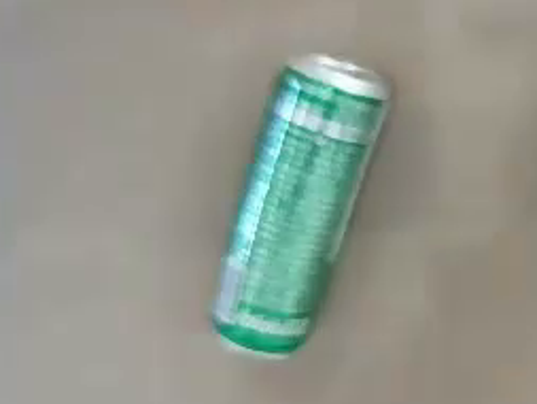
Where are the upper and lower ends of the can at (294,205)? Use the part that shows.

(343,59) and (253,353)

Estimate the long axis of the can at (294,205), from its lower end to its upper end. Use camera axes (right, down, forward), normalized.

[0.28, -0.92, -0.28]

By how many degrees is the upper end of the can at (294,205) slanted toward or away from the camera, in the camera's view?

17 degrees toward.

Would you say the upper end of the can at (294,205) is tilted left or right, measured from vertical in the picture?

Right.

